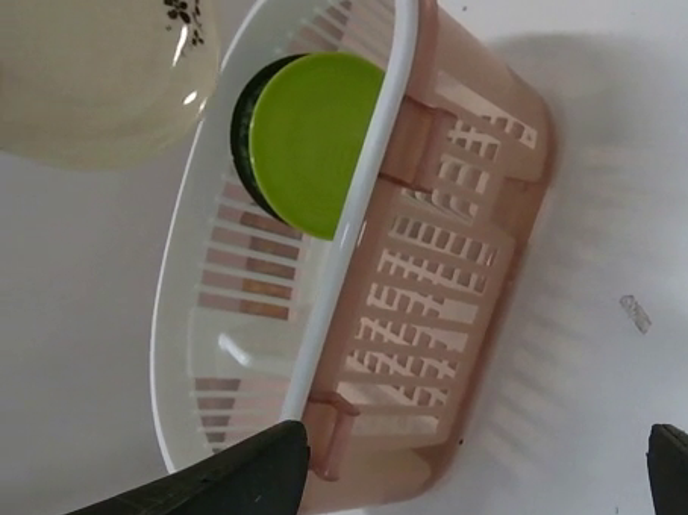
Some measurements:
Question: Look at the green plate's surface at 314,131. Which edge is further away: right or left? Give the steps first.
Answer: Normal (right, down, forward): [0.41, 0.22, -0.88]
Result: The right edge.

